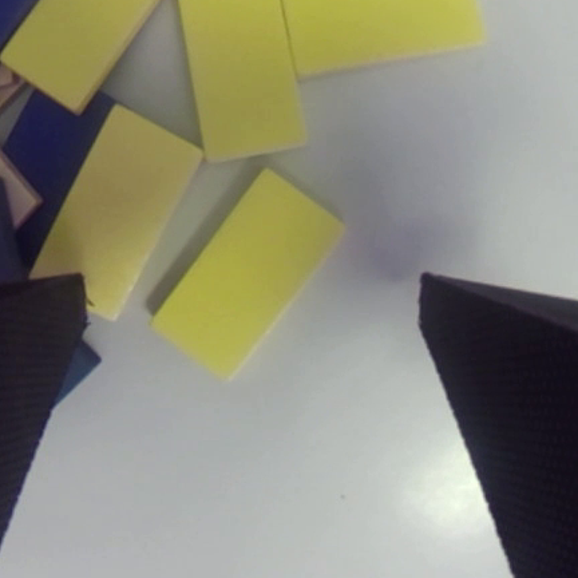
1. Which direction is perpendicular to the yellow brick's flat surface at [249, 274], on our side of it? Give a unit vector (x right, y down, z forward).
x=-0.02, y=0.19, z=-0.98
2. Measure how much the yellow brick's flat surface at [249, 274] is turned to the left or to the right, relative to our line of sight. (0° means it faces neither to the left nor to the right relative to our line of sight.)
left by 5°
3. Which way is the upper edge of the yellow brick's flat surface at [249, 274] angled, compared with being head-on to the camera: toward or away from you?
toward
